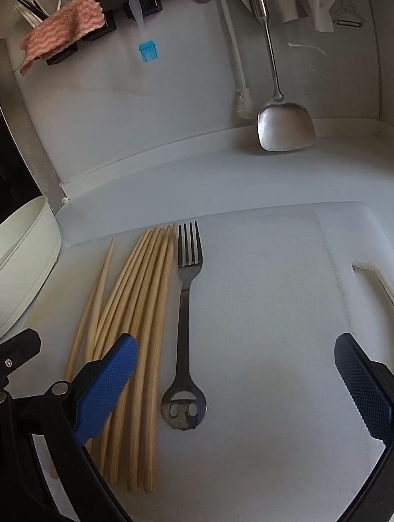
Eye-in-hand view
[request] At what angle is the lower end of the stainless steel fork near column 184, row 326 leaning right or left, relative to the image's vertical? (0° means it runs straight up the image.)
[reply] left by 3°
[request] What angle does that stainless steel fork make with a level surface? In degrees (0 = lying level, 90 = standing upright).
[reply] 1°
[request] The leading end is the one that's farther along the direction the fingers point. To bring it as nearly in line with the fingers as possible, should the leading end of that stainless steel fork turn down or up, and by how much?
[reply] turn it down by 33°
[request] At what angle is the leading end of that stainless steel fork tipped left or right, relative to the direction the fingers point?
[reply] left by 5°
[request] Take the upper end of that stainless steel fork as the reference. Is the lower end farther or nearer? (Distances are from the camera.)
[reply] nearer
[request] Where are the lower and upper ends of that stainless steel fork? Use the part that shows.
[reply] column 183, row 430 and column 192, row 221
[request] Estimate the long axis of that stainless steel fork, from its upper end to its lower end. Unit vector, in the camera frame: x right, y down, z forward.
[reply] x=-0.03, y=0.70, z=-0.71
